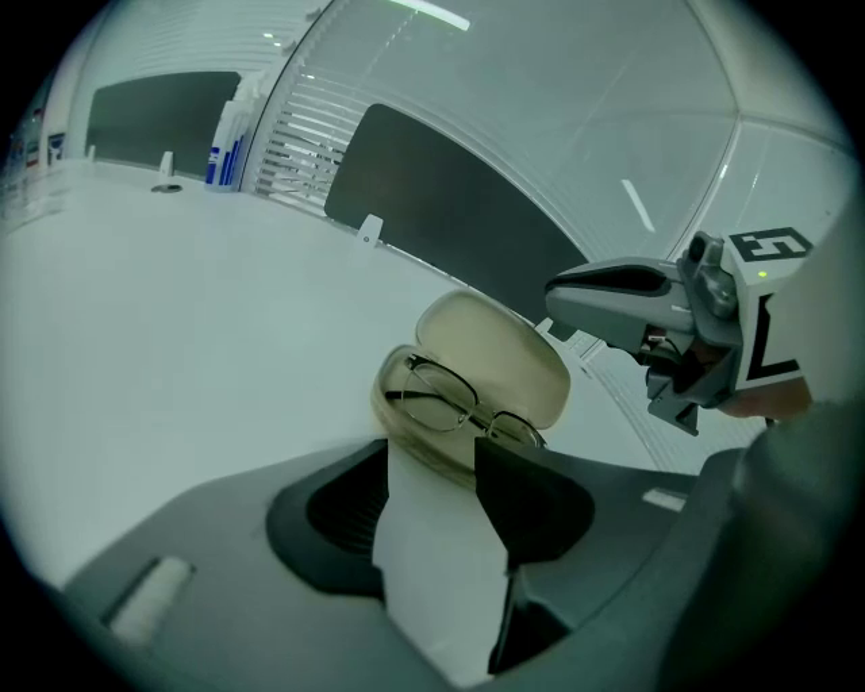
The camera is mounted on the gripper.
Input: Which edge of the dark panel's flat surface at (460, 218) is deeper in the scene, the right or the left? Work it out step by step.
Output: Normal (right, down, forward): [0.11, 0.64, -0.76]
Result: the right edge
